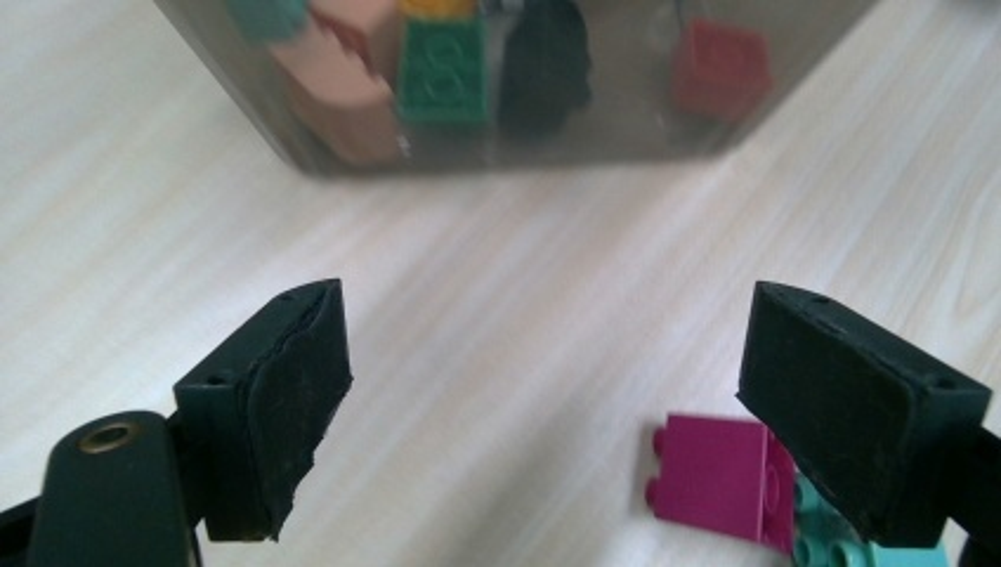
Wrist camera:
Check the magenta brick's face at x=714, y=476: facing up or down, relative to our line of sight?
Up
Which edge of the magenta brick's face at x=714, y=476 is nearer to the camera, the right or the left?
Right
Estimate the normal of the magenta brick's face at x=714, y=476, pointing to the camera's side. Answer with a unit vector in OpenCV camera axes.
(-0.63, -0.43, -0.64)
